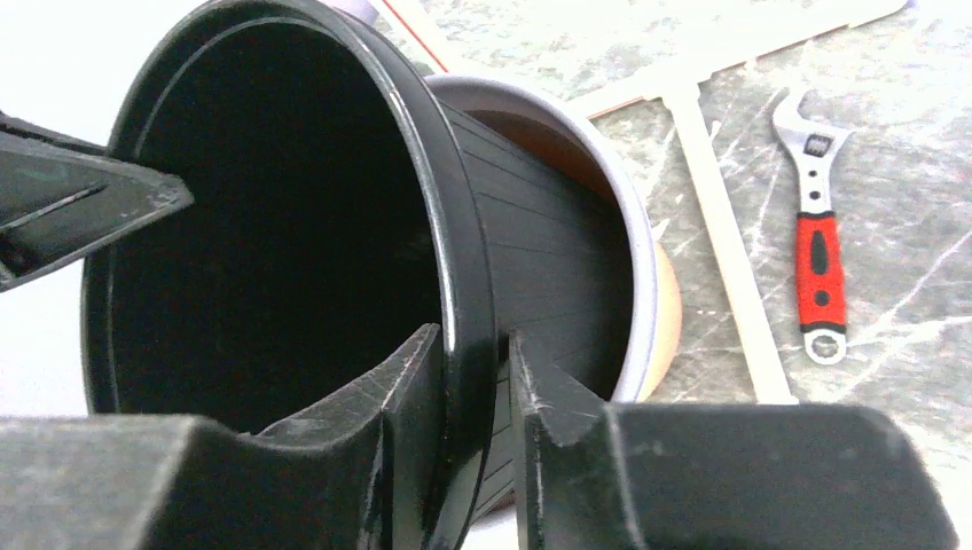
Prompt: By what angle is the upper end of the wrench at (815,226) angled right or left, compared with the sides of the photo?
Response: 4 degrees left

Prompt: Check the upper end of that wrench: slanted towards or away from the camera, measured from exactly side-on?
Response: away

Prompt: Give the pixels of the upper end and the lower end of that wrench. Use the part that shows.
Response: (804,86) and (826,363)

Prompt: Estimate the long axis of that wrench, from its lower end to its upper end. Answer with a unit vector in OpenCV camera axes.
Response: [0.06, -0.98, 0.20]

